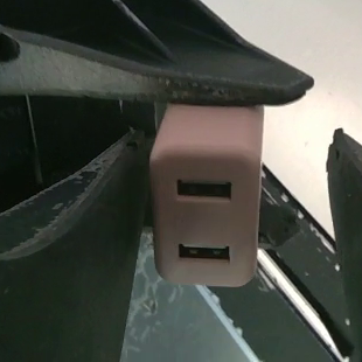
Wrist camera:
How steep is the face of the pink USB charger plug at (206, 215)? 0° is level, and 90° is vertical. 38 degrees.
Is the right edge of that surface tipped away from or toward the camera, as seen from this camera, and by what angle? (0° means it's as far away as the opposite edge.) 8 degrees toward.
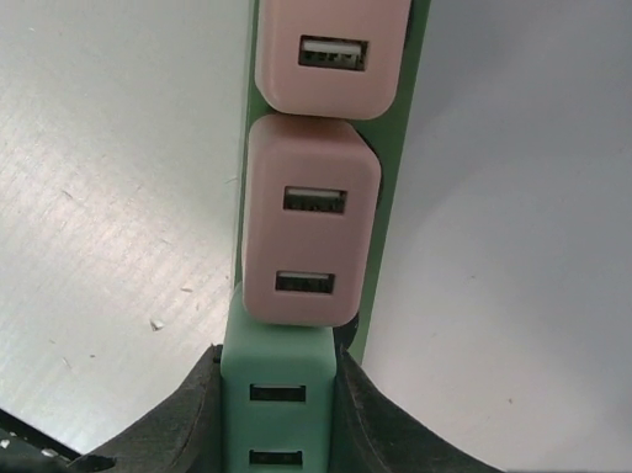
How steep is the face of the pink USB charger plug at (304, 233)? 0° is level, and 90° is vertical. 2 degrees.
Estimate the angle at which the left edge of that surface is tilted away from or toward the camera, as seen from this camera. 7 degrees toward.
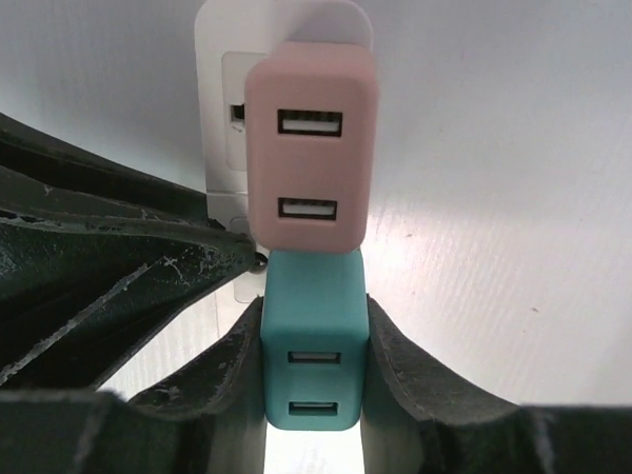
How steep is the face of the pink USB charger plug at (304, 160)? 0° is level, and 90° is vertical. 3 degrees.
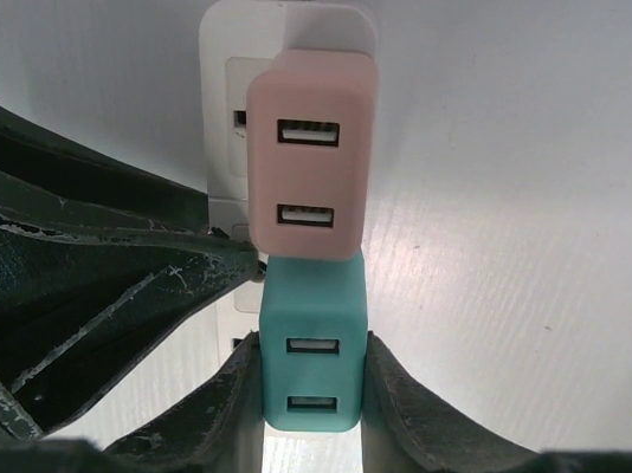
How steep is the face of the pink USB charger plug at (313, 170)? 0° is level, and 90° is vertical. 1 degree.
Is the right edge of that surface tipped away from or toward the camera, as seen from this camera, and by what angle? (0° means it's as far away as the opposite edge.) 6 degrees toward.
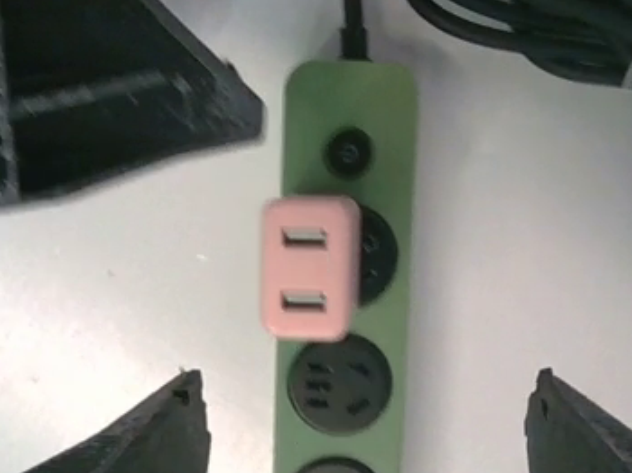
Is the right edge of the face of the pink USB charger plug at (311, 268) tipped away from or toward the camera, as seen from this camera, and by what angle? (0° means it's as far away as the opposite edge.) 6 degrees toward.
